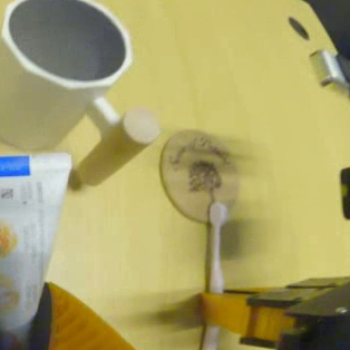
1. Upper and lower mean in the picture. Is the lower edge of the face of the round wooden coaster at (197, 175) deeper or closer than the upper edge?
Closer
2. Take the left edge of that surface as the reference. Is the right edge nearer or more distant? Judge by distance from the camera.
More distant
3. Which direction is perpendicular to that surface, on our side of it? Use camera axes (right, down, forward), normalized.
x=0.57, y=-0.37, z=-0.73
